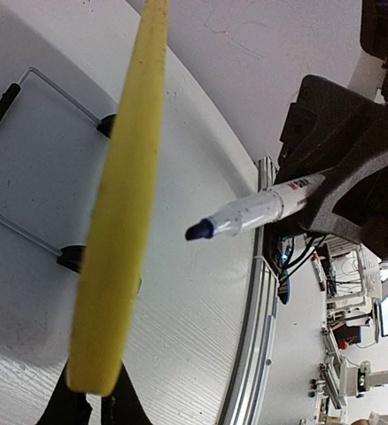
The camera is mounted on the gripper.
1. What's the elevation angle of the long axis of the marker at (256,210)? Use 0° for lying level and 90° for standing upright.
18°
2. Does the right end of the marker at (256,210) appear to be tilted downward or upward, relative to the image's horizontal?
Upward
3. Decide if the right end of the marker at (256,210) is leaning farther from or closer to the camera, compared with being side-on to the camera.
Farther from the camera
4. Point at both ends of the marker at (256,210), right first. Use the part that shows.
(326,181) and (185,237)
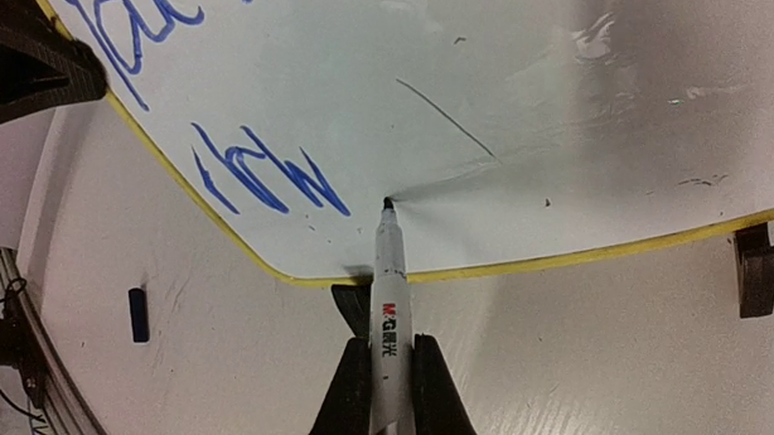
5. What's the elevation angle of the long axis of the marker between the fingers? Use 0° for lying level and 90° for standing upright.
34°
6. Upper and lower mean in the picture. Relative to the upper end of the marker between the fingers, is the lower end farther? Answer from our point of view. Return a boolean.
False
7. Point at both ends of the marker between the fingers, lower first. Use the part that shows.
(393,434) and (388,198)
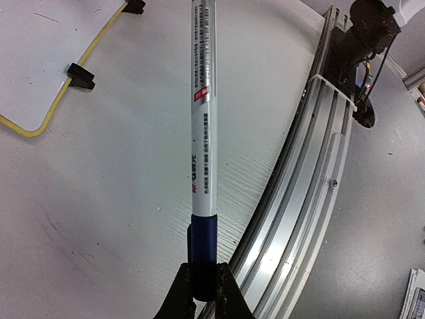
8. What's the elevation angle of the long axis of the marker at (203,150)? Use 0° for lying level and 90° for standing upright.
20°
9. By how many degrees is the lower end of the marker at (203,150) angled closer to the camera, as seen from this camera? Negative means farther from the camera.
-1
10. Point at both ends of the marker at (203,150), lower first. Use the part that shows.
(203,300) and (204,0)
